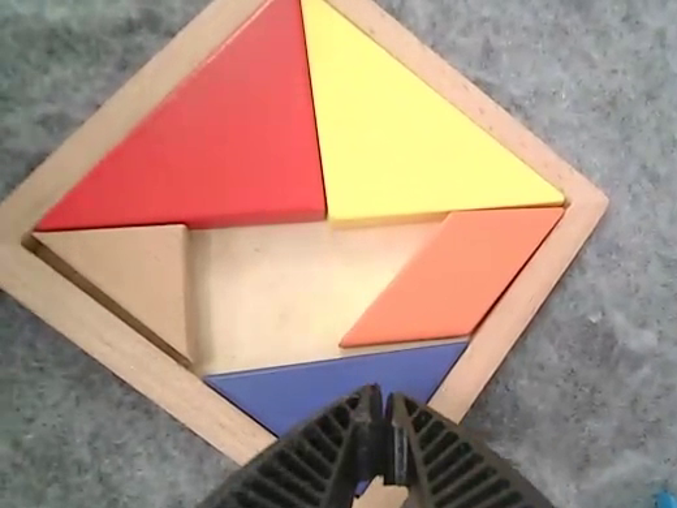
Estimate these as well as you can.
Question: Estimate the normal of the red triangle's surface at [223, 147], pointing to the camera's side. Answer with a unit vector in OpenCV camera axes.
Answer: (0.07, -0.26, -0.96)

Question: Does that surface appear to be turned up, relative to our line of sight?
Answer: Yep

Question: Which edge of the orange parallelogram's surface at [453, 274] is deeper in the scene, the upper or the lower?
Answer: The upper edge

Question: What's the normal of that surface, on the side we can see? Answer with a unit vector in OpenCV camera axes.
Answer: (0.05, -0.26, -0.97)

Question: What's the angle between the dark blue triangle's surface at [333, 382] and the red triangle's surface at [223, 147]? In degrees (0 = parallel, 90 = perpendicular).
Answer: 2°

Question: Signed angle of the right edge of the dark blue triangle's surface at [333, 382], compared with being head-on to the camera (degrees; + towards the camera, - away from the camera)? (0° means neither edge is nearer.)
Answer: -2

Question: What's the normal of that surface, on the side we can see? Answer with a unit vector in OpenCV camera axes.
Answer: (0.04, -0.27, -0.96)

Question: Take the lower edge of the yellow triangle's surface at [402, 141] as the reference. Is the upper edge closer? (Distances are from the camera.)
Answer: Nope

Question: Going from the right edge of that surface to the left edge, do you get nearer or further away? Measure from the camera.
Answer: Nearer

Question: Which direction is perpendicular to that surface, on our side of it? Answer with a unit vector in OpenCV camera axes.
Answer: (0.08, -0.26, -0.96)

